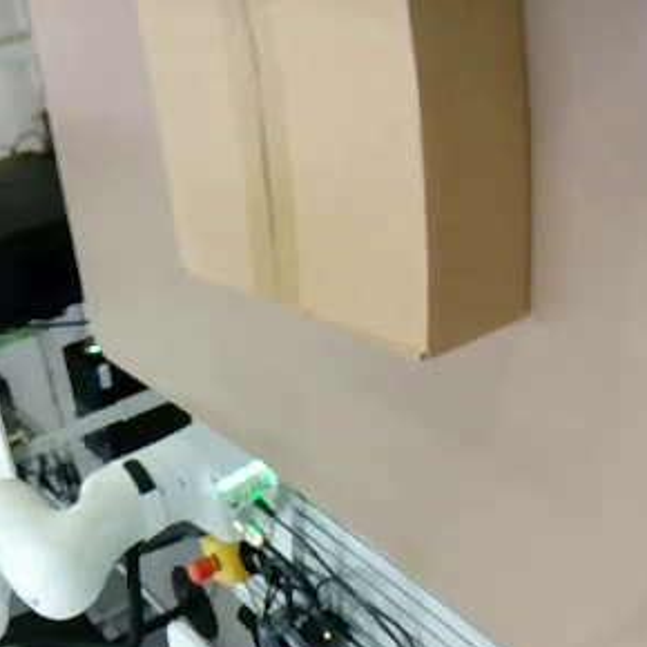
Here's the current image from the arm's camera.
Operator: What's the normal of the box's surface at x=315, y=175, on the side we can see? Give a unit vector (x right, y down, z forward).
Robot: x=-0.76, y=0.31, z=-0.57
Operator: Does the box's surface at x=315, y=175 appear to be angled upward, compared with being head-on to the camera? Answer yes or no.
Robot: no
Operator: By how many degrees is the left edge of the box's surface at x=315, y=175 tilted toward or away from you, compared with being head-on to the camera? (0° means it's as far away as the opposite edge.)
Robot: 51° away
